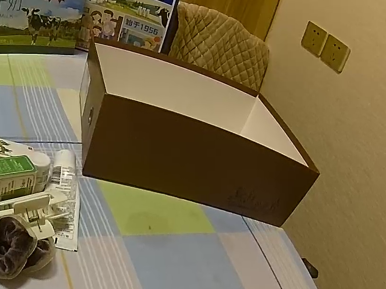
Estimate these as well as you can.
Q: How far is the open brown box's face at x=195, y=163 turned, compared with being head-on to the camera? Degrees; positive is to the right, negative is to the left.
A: 16
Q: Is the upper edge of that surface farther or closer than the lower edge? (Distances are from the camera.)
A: Closer
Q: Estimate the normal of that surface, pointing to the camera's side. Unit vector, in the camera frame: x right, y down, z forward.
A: [0.23, 0.56, -0.80]
